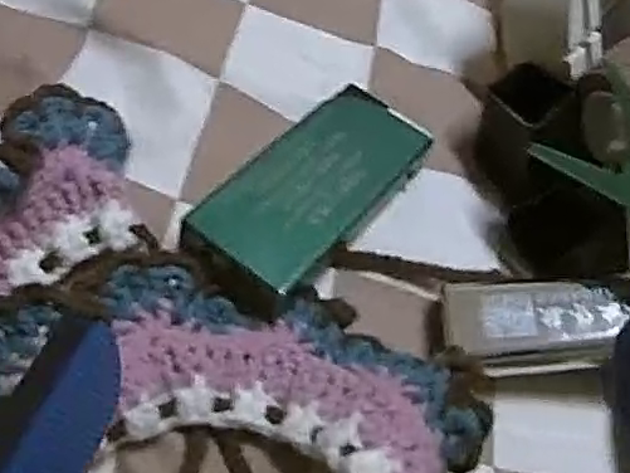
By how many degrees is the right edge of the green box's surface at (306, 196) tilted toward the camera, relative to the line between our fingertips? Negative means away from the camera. -12
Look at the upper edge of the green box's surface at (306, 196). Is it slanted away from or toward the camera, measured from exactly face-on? Away
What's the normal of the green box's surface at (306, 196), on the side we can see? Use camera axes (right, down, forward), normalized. x=0.18, y=-0.59, z=-0.78
